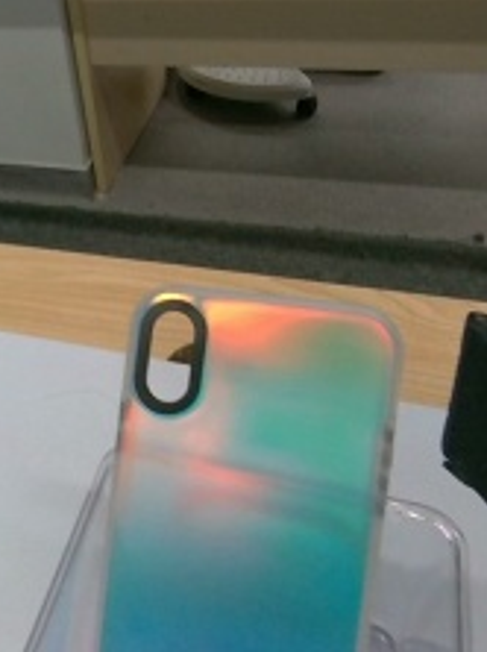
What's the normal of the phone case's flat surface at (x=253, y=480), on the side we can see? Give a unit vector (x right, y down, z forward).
(-0.07, 0.00, -1.00)
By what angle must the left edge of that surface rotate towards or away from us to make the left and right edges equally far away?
Turn it towards us by 4 degrees
